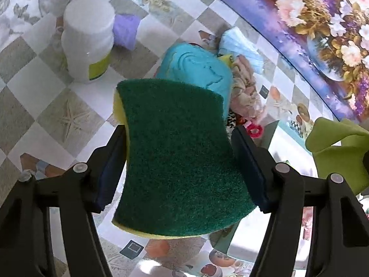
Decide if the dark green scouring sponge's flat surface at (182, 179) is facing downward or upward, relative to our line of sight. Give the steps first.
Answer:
Normal (right, down, forward): [0.22, -0.43, -0.87]
Result: up
